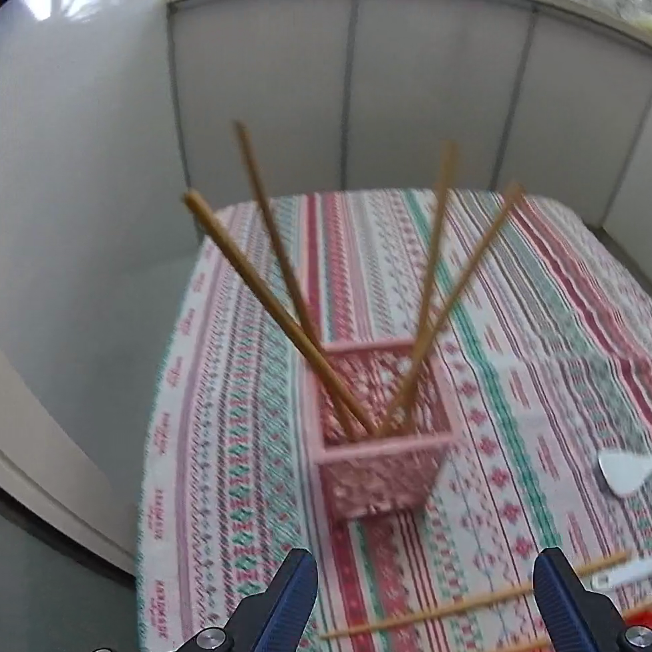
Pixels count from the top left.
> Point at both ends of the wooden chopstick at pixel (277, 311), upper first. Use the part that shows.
(186, 192) and (373, 431)
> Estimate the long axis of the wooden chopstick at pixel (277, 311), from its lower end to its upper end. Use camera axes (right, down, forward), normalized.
[-0.56, -0.76, -0.33]
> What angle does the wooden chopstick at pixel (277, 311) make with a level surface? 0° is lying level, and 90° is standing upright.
55 degrees
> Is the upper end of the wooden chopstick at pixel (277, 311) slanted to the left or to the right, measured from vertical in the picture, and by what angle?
38 degrees to the left
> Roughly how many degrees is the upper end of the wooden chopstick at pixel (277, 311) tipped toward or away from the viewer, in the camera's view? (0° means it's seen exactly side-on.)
16 degrees toward the viewer
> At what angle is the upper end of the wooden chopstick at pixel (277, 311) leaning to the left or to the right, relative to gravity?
30 degrees to the left
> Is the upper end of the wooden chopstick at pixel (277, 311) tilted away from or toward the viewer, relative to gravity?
Away from the viewer
